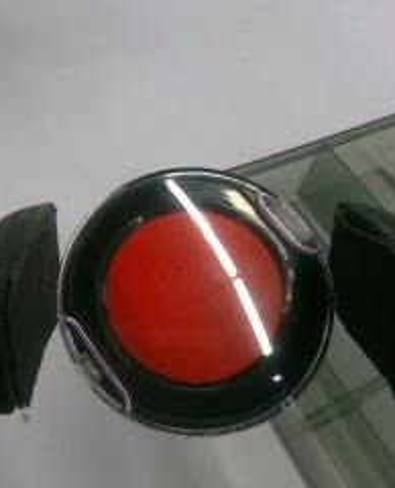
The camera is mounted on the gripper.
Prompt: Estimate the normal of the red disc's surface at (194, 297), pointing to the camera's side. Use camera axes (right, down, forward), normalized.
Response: x=0.03, y=-0.34, z=-0.94

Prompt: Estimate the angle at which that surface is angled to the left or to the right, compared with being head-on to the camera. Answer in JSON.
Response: {"direction": "right", "degrees": 1}

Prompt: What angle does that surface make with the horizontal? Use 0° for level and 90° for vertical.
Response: 15°.

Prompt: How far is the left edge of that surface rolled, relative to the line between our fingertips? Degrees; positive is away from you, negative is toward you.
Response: 3

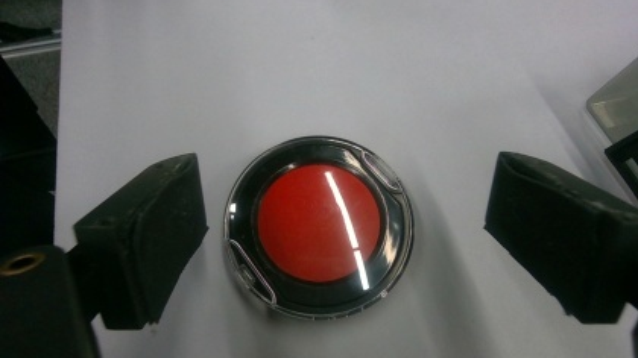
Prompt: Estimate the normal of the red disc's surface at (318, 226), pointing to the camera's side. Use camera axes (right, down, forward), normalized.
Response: x=0.06, y=-0.39, z=-0.92

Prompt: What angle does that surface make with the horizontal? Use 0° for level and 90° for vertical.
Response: 2°.

